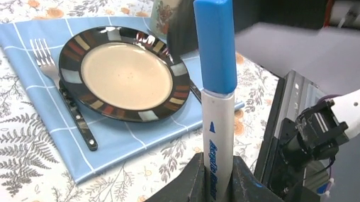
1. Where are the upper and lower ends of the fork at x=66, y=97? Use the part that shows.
x=32, y=38 and x=96, y=149
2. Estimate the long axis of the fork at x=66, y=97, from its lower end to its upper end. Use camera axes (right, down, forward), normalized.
[-0.53, -0.74, 0.41]
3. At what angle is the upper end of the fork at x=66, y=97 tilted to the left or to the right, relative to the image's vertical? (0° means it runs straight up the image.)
30° to the left
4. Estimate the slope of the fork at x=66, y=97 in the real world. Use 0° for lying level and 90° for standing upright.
1°
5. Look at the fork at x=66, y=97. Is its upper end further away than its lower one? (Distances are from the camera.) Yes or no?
yes
